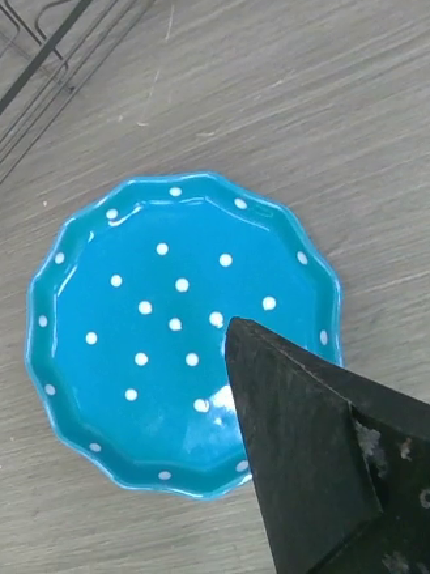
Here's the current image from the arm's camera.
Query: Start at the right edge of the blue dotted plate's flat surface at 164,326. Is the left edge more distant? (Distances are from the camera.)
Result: Yes
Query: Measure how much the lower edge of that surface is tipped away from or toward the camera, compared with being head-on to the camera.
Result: Toward by 1 degree
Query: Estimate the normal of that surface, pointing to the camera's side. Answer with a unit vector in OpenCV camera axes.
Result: x=-0.14, y=-0.09, z=-0.99
